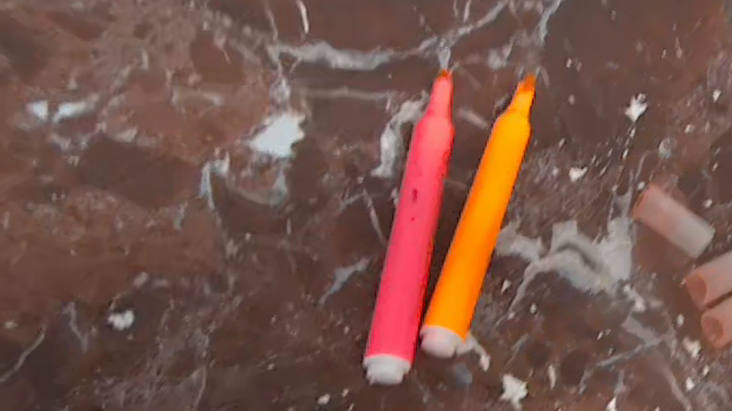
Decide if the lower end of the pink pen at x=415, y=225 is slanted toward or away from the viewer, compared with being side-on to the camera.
toward the viewer

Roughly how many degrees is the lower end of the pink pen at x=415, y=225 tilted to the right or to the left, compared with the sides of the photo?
to the left by 11 degrees

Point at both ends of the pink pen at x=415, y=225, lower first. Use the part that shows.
x=384, y=384 and x=445, y=71

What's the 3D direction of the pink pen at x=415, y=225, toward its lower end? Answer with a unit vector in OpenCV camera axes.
[-0.20, 0.87, -0.44]

